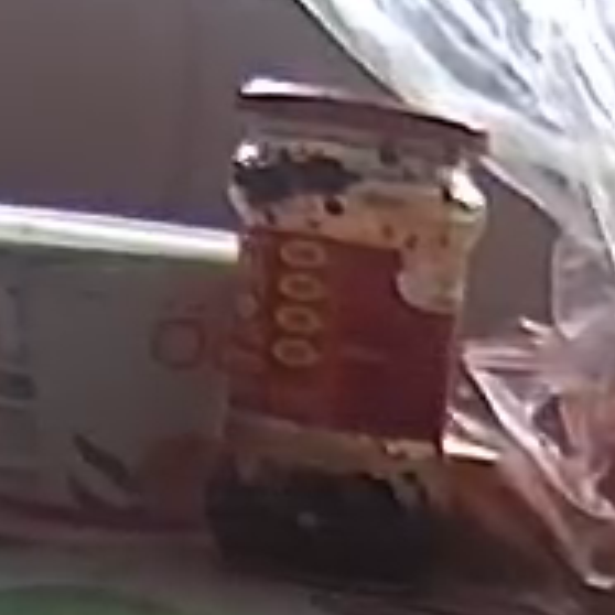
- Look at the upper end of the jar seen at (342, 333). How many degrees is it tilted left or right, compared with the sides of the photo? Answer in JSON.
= {"direction": "right", "degrees": 6}
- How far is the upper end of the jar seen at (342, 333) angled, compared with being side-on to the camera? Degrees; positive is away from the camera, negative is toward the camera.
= -5
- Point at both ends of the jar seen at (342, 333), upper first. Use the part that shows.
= (364, 93) and (315, 575)
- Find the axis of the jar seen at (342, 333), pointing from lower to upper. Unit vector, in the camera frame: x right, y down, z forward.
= [0.13, -0.99, -0.08]
